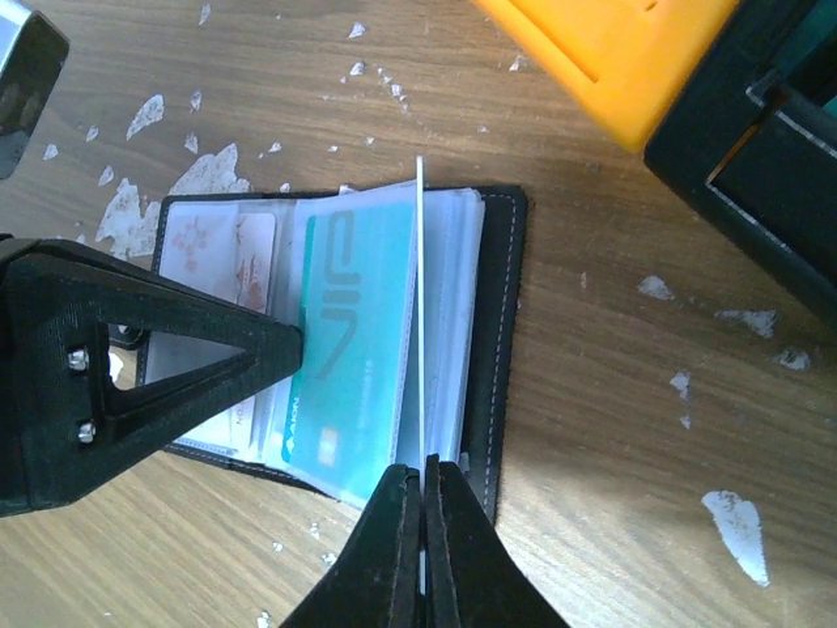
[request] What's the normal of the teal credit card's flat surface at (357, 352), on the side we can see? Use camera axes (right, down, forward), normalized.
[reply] [-0.59, -0.09, -0.80]
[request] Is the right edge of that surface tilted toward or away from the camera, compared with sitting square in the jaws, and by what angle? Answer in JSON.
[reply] {"direction": "toward", "degrees": 36}
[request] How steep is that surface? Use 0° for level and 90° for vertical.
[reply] 11 degrees
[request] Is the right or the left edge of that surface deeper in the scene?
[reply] the left edge
